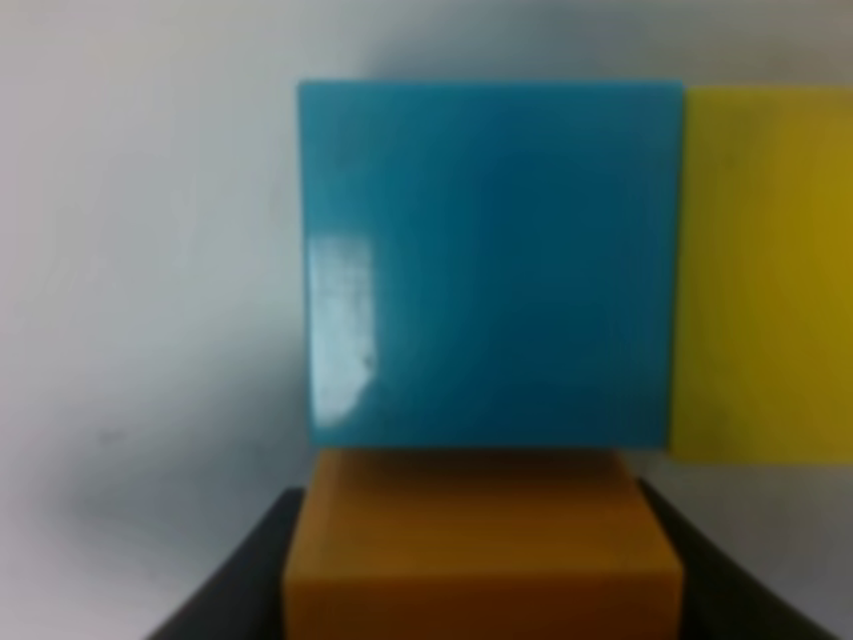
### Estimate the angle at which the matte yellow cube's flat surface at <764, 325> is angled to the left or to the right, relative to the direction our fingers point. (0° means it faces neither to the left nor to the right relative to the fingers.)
3 degrees left

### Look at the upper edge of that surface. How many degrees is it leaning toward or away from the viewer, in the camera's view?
6 degrees toward

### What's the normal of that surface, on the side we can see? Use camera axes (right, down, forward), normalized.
[-0.02, 0.10, -0.99]

